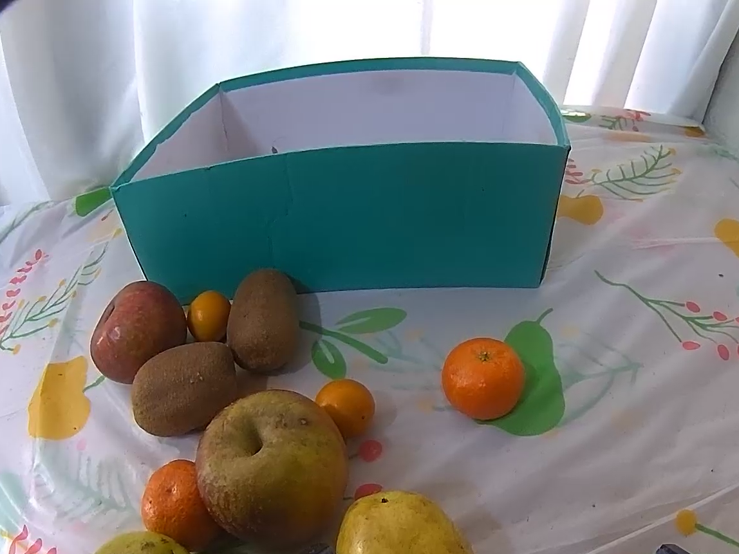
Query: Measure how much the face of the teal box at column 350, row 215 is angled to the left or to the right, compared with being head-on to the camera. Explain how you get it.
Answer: Normal (right, down, forward): x=-0.06, y=0.65, z=-0.76
Result: 7 deg to the left
